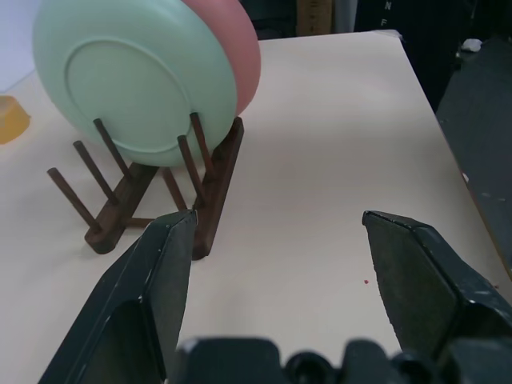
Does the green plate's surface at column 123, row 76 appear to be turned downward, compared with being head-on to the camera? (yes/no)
yes
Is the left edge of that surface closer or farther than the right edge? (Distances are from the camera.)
farther
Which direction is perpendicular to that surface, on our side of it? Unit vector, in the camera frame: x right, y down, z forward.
(-0.12, 0.70, -0.70)
